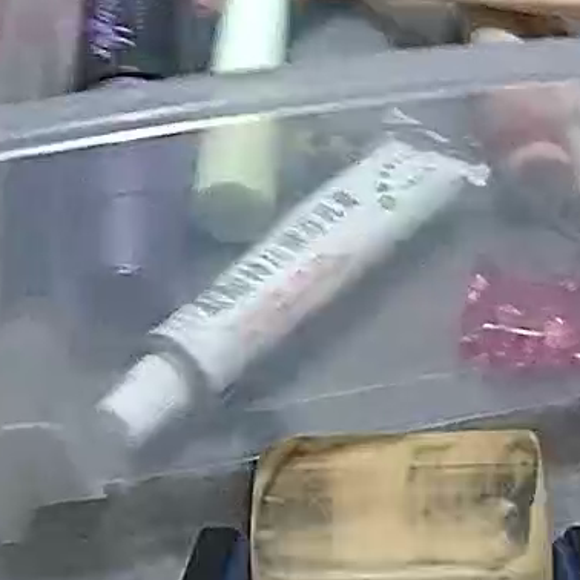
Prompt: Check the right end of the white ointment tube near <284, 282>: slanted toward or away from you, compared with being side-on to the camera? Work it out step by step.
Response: Ends: right <459, 137>; left <113, 430>
Axis, left to right (right, down, forward): (0.68, -0.57, -0.47)
Result: Toward.

